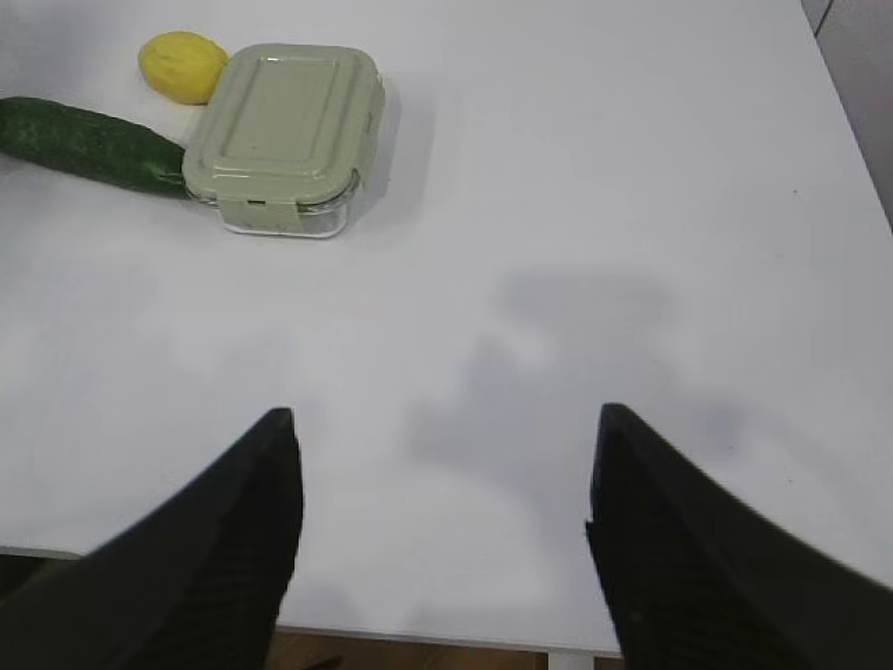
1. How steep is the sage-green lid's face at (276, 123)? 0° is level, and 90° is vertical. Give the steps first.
Normal (right, down, forward): (-0.02, -0.52, -0.85)
Up: (-0.02, -0.53, -0.85)
Result: 0°
